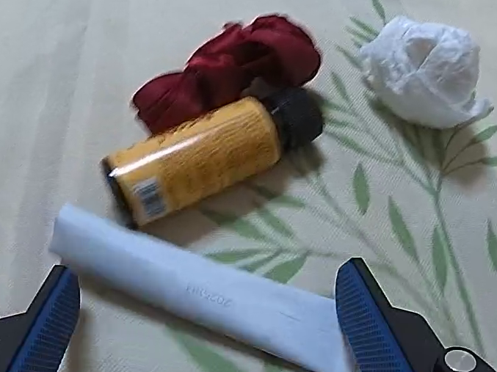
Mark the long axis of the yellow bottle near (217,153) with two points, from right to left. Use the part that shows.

(317,104) and (117,201)

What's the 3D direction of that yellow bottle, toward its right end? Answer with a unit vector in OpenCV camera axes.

(0.84, -0.44, 0.32)

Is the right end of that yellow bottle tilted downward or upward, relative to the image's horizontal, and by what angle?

up by 26 degrees

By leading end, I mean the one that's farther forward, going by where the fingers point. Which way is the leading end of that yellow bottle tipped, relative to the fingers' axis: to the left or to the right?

right

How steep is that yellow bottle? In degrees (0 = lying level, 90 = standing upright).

0 degrees

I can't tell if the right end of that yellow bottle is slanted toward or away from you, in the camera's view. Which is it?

away

